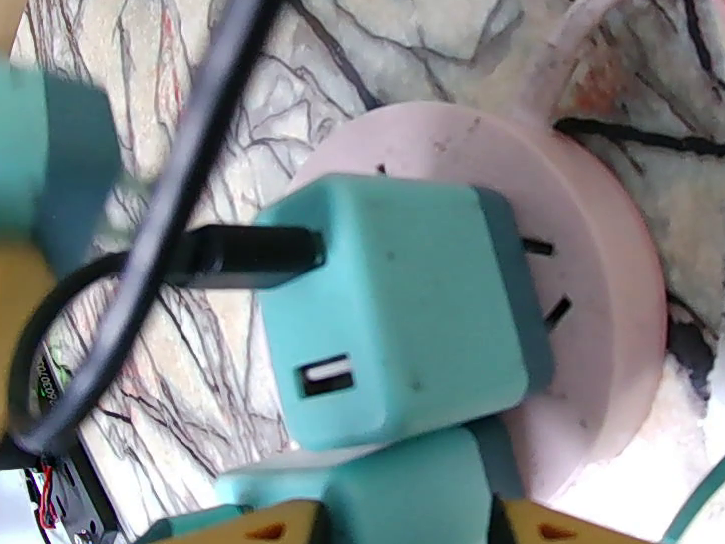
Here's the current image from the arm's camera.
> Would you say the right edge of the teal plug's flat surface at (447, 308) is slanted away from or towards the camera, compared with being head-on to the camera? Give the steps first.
Normal (right, down, forward): [0.67, -0.21, -0.71]
Result: Away.
